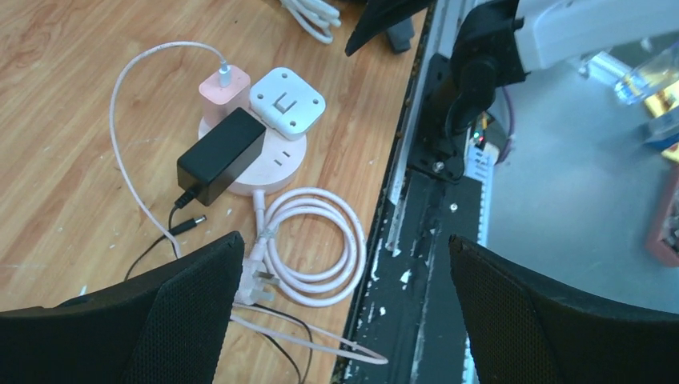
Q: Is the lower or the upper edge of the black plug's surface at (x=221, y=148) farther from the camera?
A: upper
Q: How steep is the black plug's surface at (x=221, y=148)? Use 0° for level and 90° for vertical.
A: 2°
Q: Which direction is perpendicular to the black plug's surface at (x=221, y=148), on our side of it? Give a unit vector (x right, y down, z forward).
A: (0.33, -0.36, -0.87)
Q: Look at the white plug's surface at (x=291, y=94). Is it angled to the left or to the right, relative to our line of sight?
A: right
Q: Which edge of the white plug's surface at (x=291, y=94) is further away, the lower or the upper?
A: upper
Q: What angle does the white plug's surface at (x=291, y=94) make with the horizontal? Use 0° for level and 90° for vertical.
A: 4°
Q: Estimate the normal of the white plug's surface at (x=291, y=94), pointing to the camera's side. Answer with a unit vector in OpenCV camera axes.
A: (0.28, -0.31, -0.91)
